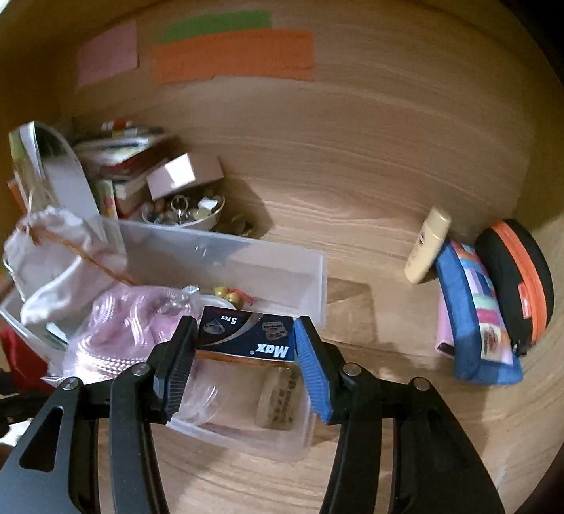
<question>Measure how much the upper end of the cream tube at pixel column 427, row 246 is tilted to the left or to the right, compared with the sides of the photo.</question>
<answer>25° right.</answer>
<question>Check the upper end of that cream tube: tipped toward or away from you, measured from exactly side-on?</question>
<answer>Toward.</answer>
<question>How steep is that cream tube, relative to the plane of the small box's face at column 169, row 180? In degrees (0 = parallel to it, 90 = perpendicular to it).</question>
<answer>16°.</answer>
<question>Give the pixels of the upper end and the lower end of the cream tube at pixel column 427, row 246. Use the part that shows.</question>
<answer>column 442, row 209 and column 409, row 281</answer>
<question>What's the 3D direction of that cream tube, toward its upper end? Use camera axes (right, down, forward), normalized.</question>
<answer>x=0.07, y=-0.76, z=-0.65</answer>
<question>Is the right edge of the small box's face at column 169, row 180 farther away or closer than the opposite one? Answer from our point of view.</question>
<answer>Closer.</answer>
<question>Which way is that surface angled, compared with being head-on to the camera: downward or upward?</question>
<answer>Down.</answer>
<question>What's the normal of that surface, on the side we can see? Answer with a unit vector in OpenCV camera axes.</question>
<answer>x=-0.24, y=0.38, z=-0.90</answer>
